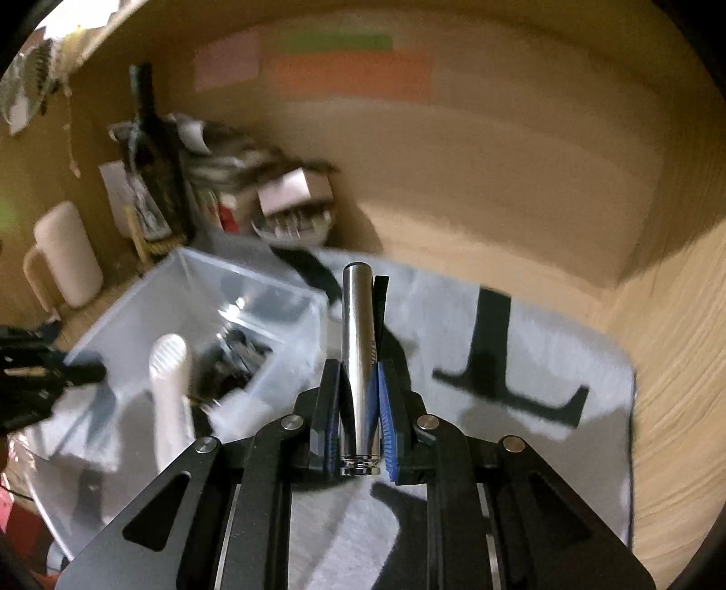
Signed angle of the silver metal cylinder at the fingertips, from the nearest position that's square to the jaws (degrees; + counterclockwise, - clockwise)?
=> 0
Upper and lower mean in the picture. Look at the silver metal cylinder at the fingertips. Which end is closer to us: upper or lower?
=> lower
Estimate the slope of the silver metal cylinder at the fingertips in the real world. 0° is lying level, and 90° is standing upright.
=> 17°
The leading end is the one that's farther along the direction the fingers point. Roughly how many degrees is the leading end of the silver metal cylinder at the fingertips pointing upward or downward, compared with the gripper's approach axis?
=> up by 47°
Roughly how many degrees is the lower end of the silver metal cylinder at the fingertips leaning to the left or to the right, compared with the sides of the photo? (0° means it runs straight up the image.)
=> 0°
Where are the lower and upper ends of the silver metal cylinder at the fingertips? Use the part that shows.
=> column 360, row 474 and column 358, row 262
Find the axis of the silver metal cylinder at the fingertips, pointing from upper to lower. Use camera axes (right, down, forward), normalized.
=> (0.01, 0.87, -0.50)
